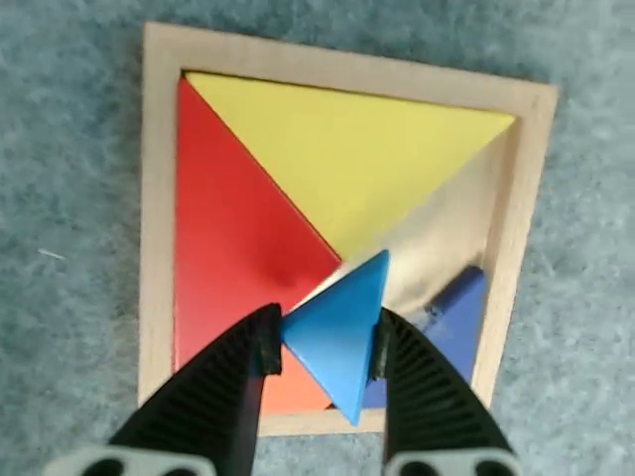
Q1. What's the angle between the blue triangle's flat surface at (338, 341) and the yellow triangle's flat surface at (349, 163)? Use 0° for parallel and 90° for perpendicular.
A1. 21 degrees.

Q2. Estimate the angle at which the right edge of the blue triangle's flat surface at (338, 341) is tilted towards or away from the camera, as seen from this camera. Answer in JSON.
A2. {"direction": "towards", "degrees": 2}

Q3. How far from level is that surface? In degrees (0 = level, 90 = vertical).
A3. 21 degrees.

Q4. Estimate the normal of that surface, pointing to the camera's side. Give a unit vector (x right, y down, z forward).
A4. [-0.08, -0.01, -1.00]

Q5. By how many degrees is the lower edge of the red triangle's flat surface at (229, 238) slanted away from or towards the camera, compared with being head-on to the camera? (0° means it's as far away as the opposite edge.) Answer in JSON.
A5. {"direction": "away", "degrees": 14}

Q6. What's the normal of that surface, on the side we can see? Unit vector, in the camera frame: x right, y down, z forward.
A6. [0.18, 0.25, -0.95]

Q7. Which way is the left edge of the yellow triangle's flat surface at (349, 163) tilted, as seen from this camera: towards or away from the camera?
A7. Towards.

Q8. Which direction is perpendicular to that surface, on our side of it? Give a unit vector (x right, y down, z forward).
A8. [0.21, 0.21, -0.95]

